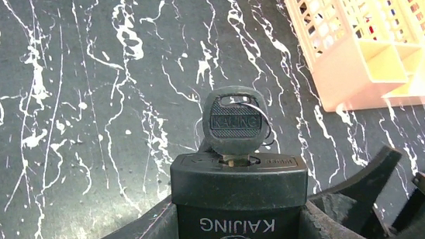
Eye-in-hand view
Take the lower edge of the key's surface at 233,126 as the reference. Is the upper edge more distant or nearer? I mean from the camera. nearer
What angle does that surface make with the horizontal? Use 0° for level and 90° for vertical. 44°
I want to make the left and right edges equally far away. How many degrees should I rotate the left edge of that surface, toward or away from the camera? 0°
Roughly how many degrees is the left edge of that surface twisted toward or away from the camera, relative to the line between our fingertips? toward by 2°
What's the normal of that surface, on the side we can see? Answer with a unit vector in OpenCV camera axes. x=-0.07, y=0.17, z=-0.98
